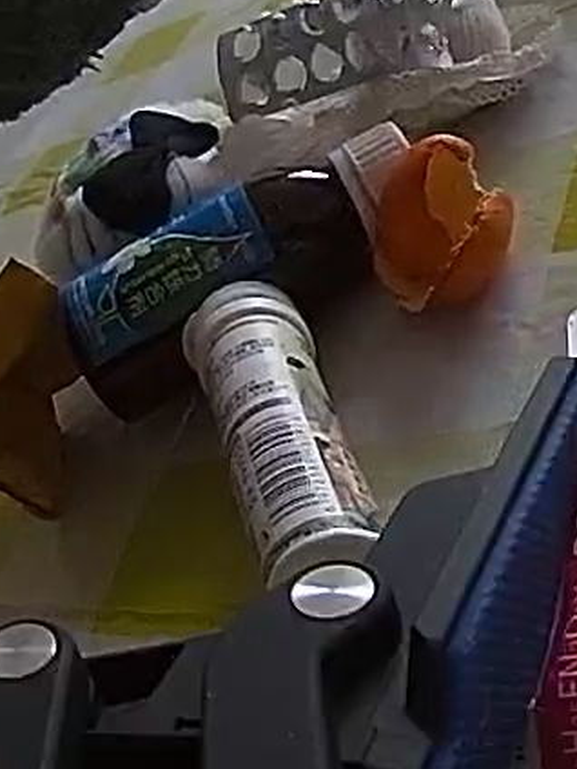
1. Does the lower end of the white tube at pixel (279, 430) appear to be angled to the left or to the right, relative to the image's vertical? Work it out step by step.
Ends: lower (333, 573); upper (234, 284)
Result: Right.
